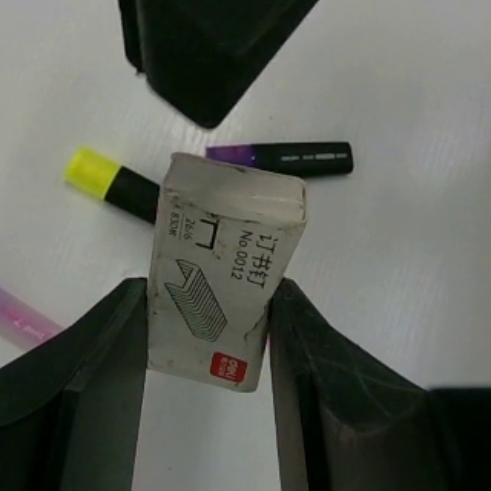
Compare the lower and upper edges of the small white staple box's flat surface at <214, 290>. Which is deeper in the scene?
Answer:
lower
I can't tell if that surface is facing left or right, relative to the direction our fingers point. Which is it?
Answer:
left
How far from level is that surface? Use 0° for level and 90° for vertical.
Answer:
49 deg
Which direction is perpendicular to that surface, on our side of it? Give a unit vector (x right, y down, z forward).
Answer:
(-0.15, 0.59, -0.79)
